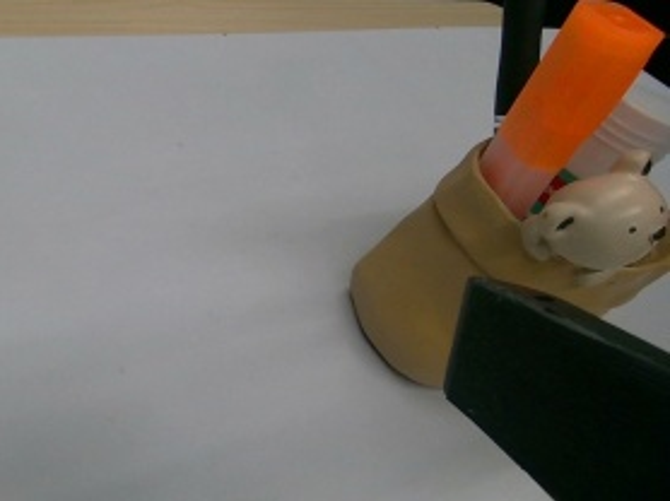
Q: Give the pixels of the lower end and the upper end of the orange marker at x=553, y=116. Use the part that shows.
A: x=489, y=204 and x=635, y=8
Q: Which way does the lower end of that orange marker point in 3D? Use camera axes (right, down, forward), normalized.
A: [-0.33, 0.71, 0.62]
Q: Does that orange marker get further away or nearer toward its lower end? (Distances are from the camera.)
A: Further away
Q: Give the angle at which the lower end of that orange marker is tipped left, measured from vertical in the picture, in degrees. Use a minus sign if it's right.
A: 37
